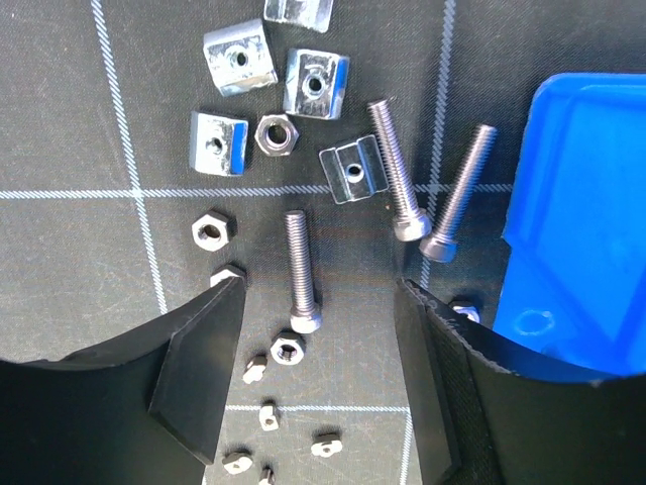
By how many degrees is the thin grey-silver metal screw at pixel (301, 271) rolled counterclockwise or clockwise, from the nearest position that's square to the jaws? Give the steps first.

Ends: upper (295, 210); lower (307, 333)
Axis, lower to upper (right, down, forward): x=-0.07, y=-0.92, z=-0.38
Fingers: x=0.01, y=-0.77, z=0.64
Result: CCW by 5 deg.

